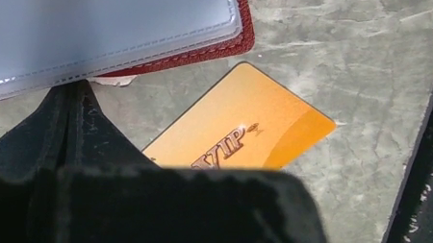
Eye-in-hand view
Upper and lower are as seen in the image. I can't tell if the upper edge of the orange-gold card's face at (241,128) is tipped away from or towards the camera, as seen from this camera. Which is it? Towards.
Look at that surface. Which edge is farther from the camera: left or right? Right.
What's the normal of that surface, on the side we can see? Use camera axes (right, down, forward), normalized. [0.22, 0.67, -0.71]
